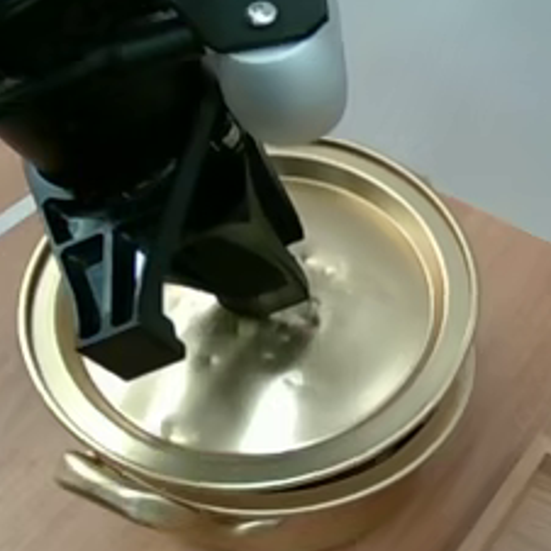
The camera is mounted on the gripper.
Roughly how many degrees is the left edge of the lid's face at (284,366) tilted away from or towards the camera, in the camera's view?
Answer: 4 degrees away from the camera.
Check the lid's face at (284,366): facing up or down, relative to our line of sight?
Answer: Up.
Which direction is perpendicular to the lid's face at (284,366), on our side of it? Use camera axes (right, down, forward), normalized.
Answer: [-0.06, -0.64, -0.77]
